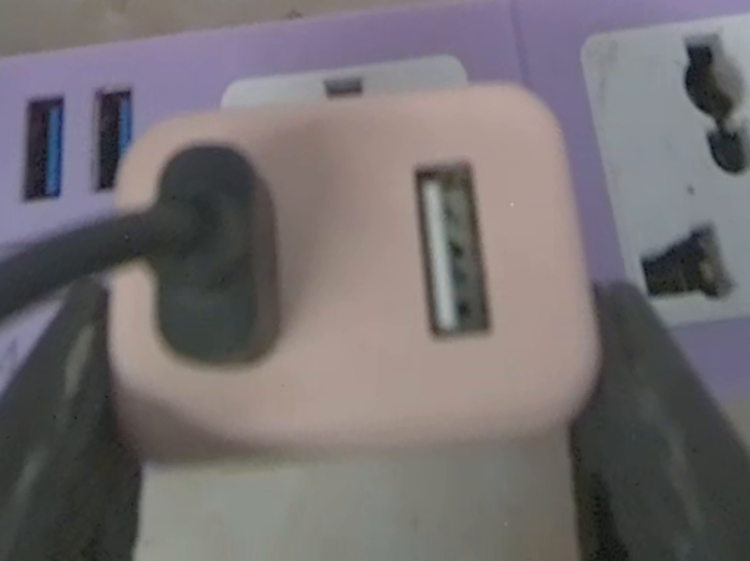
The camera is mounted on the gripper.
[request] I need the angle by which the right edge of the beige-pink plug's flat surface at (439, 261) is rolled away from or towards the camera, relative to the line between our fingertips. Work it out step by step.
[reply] Normal (right, down, forward): [0.02, -0.01, -1.00]
Line between the fingertips: [1.00, 0.00, 0.02]
Result: 0 degrees
